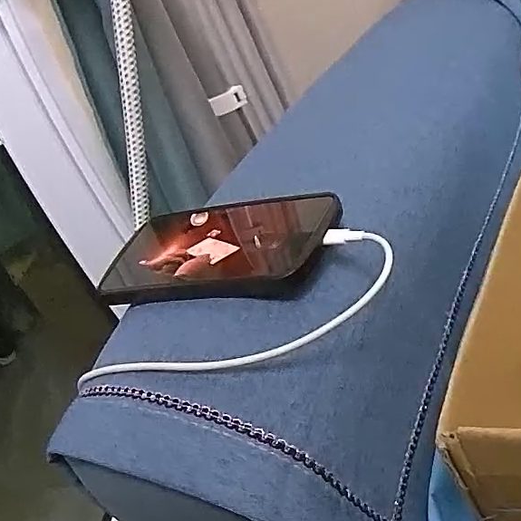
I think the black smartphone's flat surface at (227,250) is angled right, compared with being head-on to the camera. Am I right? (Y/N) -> N
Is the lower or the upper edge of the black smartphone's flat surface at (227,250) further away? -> The upper edge
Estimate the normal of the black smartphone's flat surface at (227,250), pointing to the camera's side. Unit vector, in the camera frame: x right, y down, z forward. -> x=-0.40, y=-0.75, z=-0.53
